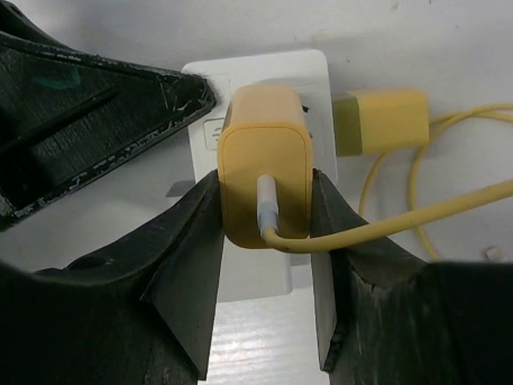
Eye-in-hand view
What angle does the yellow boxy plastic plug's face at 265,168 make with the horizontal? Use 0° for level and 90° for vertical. 30 degrees.
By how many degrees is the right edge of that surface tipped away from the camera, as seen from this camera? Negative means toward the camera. 2
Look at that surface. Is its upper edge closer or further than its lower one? Closer.
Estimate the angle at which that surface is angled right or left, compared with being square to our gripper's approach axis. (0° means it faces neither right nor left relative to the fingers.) Right by 6 degrees.
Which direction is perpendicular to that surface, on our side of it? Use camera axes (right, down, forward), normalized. [0.02, 0.45, -0.89]
